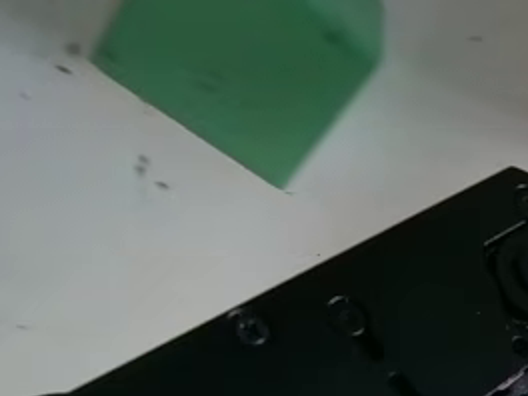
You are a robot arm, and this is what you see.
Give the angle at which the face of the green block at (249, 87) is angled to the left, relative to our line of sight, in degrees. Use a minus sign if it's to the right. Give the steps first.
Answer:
Normal (right, down, forward): (-0.16, 0.47, -0.87)
Result: 11
